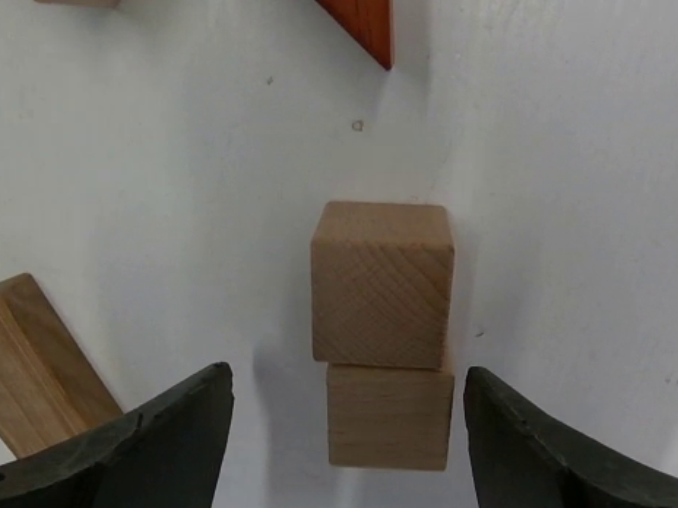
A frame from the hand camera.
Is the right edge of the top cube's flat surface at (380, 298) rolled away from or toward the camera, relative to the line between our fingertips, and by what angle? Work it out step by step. Normal (right, down, forward): [-0.10, 0.34, -0.94]
Line between the fingertips: [1.00, 0.00, -0.06]
Result: 3° toward
